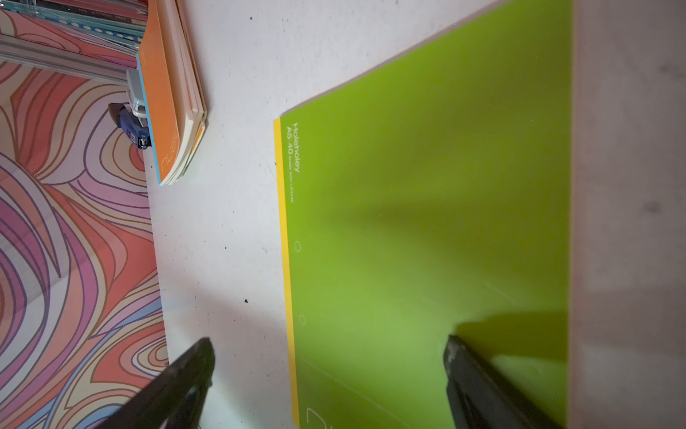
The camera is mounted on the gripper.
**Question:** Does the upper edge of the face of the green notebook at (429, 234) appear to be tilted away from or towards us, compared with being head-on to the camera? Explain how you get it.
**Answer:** Normal (right, down, forward): [-0.66, 0.10, -0.74]
Result: Towards

